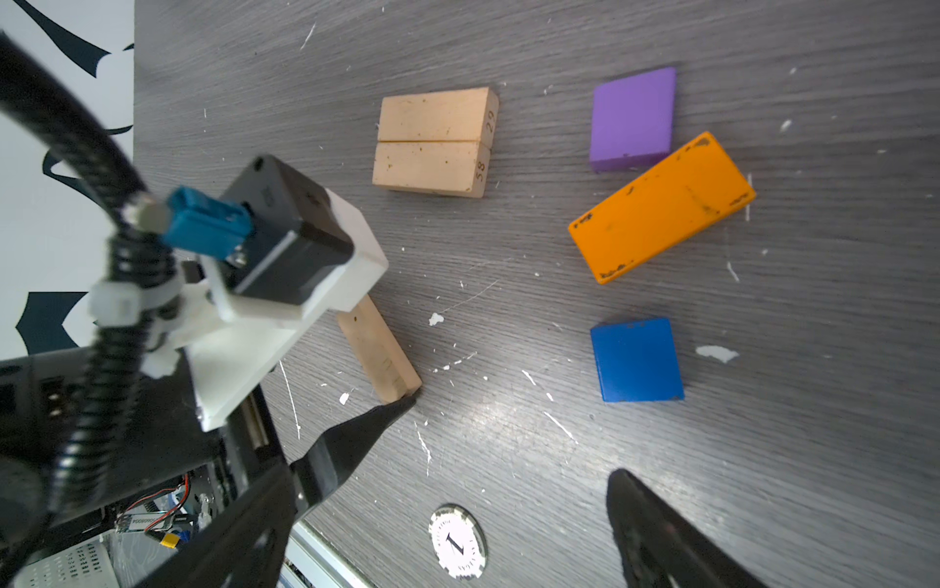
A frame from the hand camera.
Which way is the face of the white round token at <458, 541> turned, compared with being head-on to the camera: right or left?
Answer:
Left
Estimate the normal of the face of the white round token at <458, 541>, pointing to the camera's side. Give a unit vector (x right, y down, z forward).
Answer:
(-0.48, 0.00, -0.87)
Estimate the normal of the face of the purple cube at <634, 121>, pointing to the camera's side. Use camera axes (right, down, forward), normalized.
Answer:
(-0.48, 0.00, -0.88)
